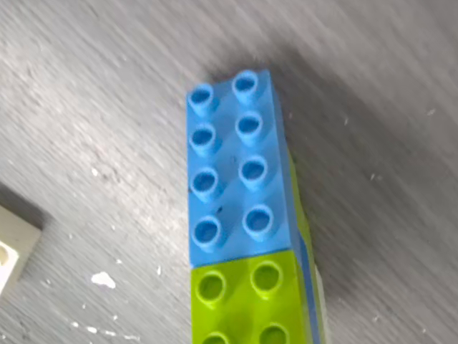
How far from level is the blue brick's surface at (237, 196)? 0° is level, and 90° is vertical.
51°.
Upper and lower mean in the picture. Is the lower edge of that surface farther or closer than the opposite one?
Closer.
